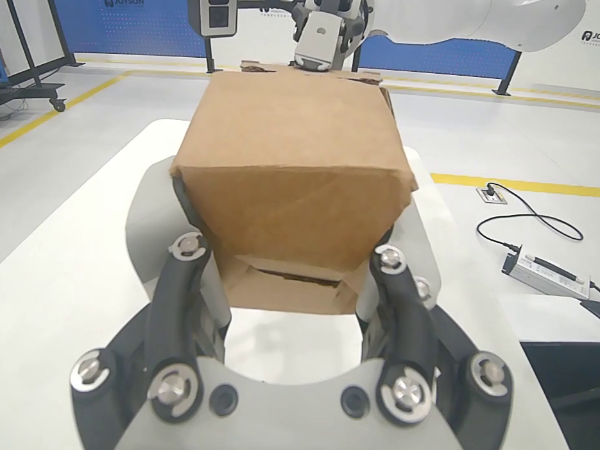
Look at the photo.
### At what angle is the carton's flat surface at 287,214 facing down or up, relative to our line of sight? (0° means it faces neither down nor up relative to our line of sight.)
Down by 39 degrees

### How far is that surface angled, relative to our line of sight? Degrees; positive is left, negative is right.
5

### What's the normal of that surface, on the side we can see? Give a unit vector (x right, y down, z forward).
x=-0.04, y=0.65, z=-0.76

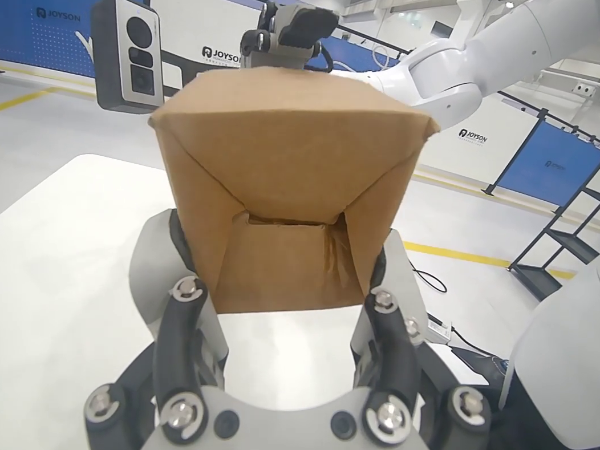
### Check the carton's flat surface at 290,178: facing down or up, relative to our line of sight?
Down

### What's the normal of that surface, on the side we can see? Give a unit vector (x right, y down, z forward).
x=0.08, y=0.65, z=-0.76

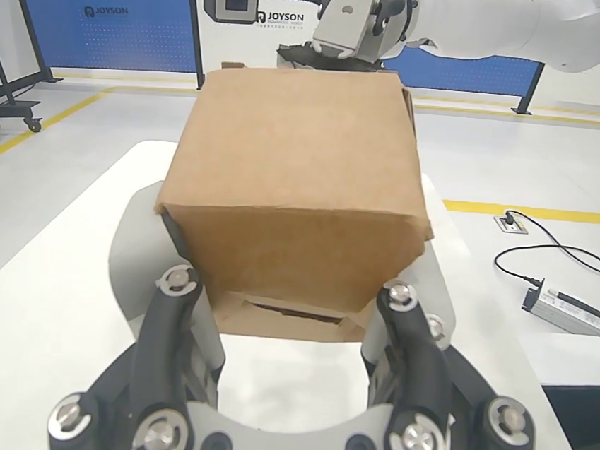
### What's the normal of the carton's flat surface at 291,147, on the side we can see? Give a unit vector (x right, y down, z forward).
x=0.01, y=-0.55, z=-0.83

